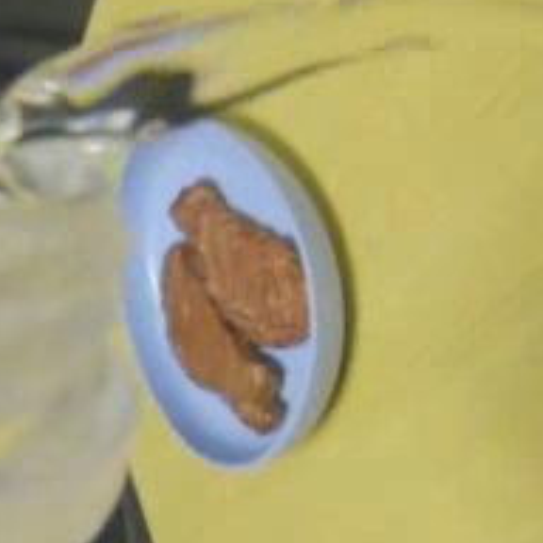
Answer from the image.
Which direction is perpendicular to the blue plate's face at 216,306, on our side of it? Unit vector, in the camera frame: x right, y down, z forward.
[-0.80, 0.04, -0.60]

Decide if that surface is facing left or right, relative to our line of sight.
Left

